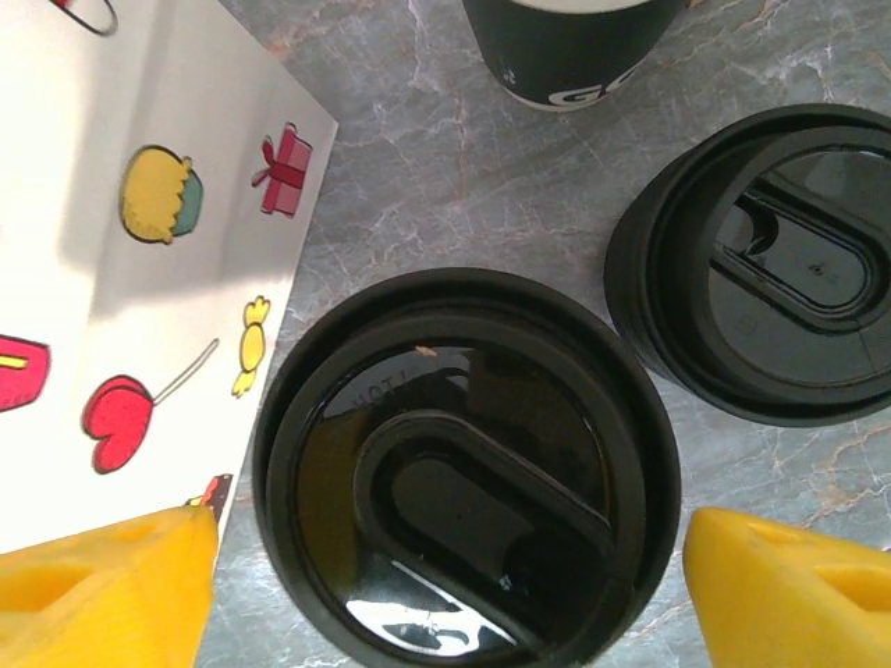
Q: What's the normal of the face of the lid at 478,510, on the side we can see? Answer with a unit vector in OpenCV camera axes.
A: [-0.17, 0.02, -0.99]
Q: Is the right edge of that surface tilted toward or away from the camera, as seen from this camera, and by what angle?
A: 7 degrees toward the camera
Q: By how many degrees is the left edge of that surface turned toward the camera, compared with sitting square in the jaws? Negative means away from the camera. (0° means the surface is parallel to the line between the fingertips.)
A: -9
